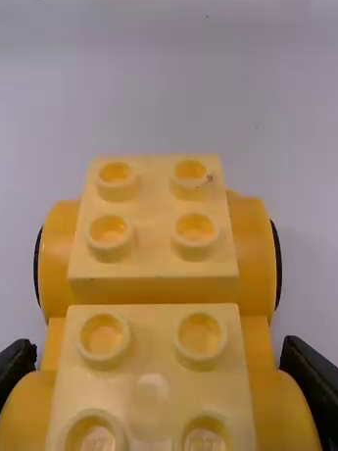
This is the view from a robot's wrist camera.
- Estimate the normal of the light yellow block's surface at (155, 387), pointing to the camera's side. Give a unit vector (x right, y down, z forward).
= (-0.04, -0.62, -0.78)
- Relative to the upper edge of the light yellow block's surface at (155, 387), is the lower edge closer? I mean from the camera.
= yes
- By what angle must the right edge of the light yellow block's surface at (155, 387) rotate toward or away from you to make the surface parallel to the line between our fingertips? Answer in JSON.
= {"turn": "away", "degrees": 3}
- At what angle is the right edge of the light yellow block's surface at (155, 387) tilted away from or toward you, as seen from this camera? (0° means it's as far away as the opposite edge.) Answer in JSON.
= {"direction": "toward", "degrees": 4}
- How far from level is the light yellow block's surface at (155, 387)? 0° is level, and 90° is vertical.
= 2 deg
